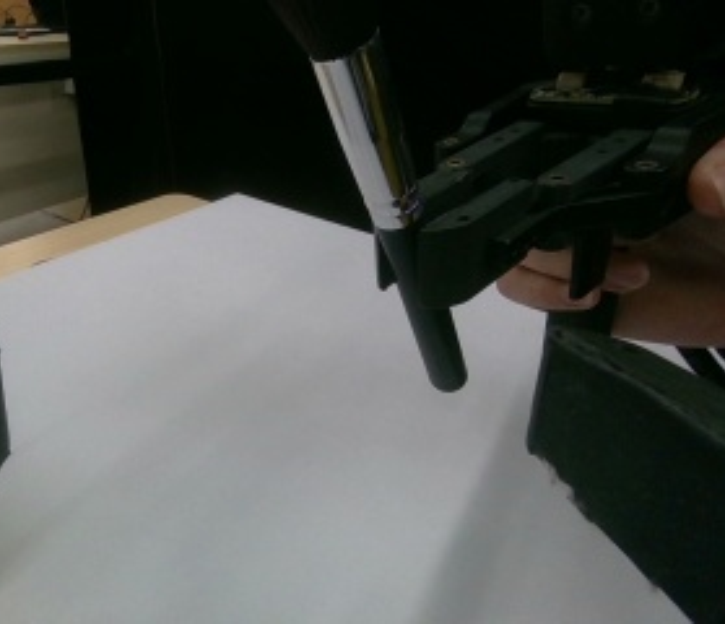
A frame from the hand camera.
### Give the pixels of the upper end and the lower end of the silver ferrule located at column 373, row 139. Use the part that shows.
column 342, row 48 and column 401, row 226

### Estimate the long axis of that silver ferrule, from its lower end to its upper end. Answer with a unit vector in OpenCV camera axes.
(-0.27, -0.62, -0.73)

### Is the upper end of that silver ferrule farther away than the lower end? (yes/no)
No.

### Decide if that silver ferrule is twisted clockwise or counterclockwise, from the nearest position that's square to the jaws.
Counterclockwise.

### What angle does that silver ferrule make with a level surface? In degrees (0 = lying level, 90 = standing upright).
58 degrees.

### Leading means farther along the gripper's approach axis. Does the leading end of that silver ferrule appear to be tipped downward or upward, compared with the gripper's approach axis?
Downward.

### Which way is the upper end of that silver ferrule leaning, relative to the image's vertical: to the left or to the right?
To the left.

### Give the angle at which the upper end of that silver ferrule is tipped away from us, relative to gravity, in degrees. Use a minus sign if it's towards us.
-24

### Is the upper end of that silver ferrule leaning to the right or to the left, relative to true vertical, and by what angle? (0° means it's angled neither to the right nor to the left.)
25 degrees to the left.

